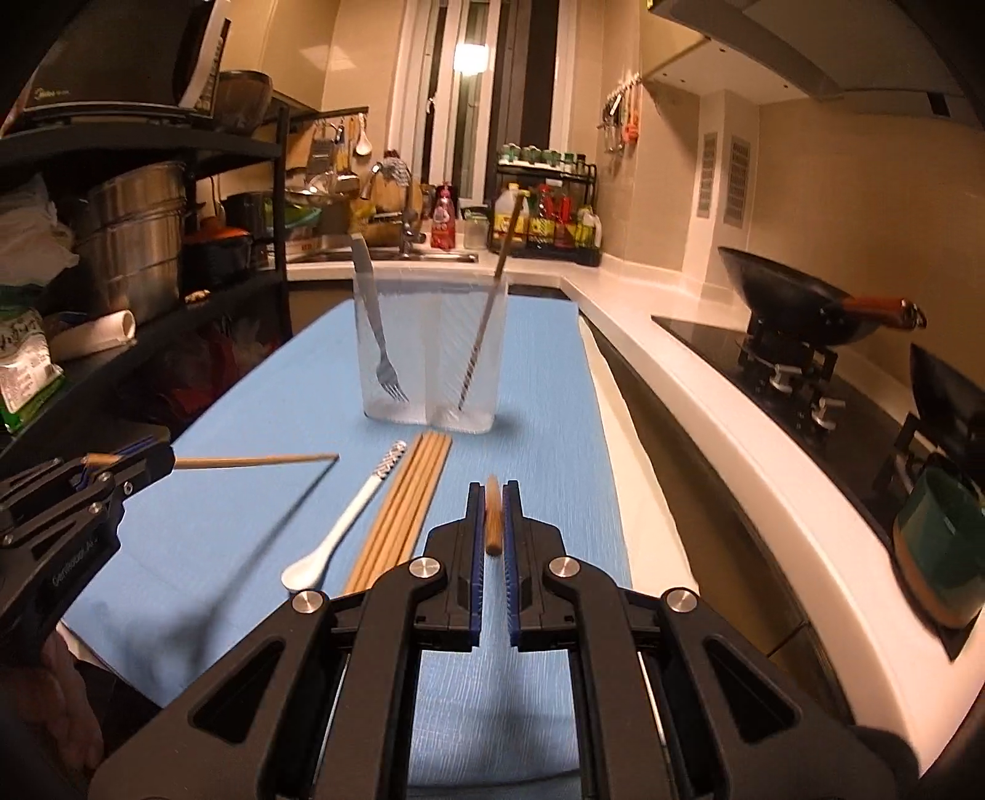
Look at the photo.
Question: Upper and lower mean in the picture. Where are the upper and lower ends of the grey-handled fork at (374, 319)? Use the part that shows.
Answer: (358, 233) and (395, 405)

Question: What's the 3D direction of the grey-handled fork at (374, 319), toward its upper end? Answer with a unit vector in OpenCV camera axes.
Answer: [-0.11, -0.88, -0.46]

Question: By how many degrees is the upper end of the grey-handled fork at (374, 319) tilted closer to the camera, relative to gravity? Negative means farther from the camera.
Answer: -4

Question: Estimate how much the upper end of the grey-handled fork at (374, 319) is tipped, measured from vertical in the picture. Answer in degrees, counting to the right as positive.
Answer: -12

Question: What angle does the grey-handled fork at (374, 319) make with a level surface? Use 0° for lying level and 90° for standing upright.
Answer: 79°

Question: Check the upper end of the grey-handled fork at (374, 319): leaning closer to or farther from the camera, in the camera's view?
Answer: closer

